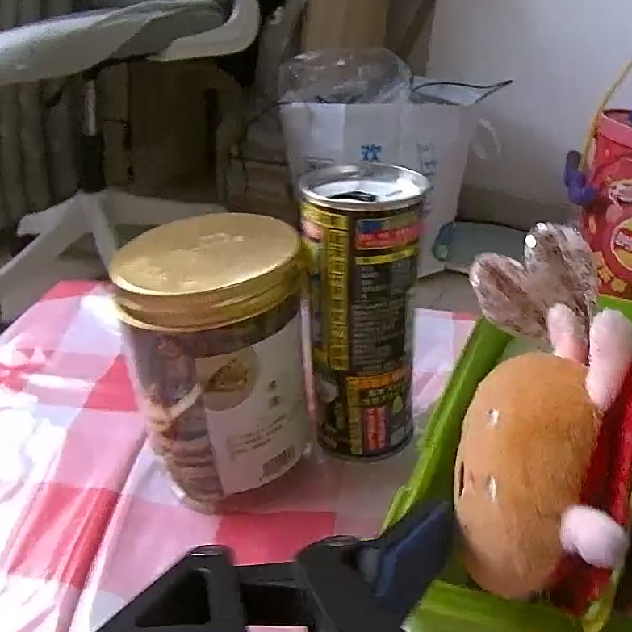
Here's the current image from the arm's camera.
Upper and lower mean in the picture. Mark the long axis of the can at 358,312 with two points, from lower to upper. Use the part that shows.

368,459 and 357,165

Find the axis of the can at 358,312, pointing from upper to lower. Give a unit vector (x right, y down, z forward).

x=0.08, y=0.87, z=0.48

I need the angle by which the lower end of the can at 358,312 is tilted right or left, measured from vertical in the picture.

2° right

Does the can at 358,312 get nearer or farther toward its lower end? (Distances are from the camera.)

farther

